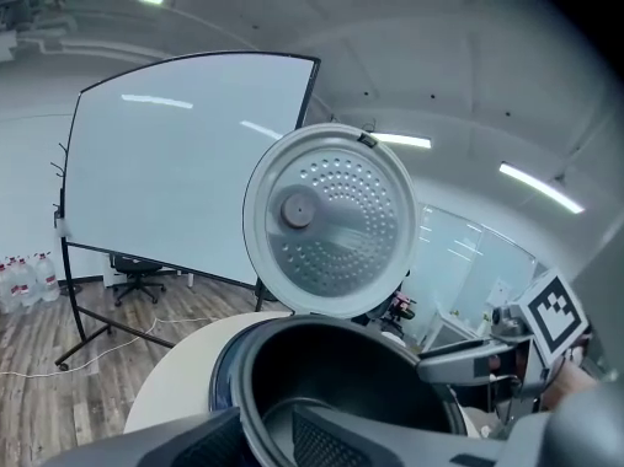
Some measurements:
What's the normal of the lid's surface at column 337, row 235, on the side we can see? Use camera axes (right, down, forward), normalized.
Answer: (0.35, 0.02, -0.94)
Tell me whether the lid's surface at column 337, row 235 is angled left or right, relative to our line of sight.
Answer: Right
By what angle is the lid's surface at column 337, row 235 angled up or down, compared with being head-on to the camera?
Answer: Down by 3 deg
